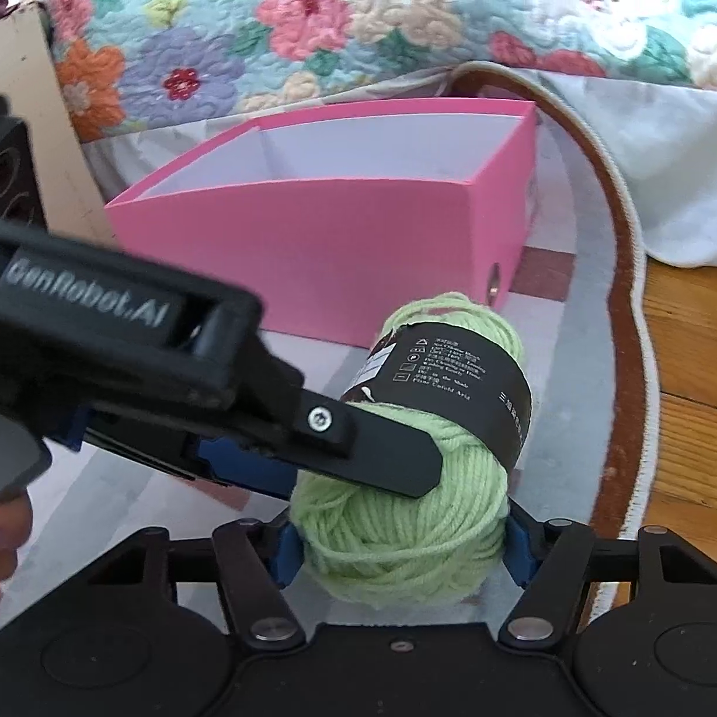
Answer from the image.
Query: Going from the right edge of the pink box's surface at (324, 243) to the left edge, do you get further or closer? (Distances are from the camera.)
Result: further
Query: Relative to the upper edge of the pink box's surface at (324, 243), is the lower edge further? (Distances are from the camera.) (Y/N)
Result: Y
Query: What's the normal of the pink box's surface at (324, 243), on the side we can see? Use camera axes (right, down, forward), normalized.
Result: x=-0.43, y=0.69, z=-0.58
